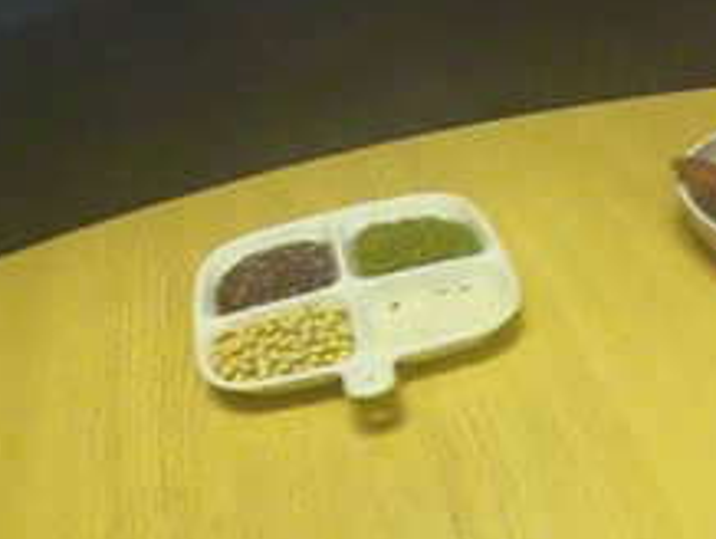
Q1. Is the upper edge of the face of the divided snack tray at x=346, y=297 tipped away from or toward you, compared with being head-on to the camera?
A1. away

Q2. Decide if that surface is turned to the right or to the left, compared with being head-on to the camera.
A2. left

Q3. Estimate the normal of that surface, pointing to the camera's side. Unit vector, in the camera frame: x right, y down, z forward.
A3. (-0.22, -0.83, -0.52)

